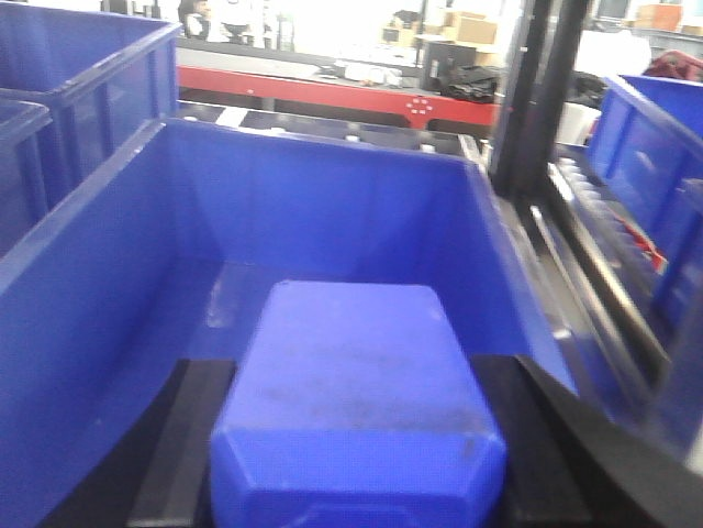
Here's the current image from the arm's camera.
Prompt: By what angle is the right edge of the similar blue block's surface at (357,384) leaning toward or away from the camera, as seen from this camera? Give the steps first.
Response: Normal (right, down, forward): x=0.06, y=-0.92, z=-0.40
Result: away from the camera by 6 deg

